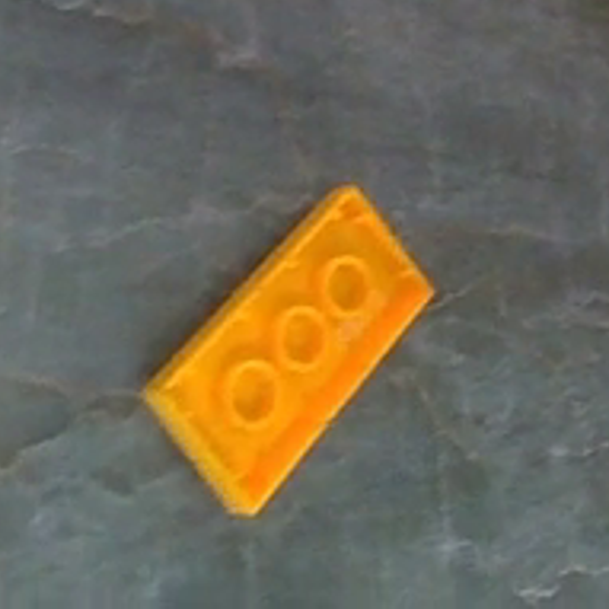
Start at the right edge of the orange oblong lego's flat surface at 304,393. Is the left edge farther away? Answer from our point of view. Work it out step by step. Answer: Normal (right, down, forward): (0.49, -0.08, -0.87)
Result: No
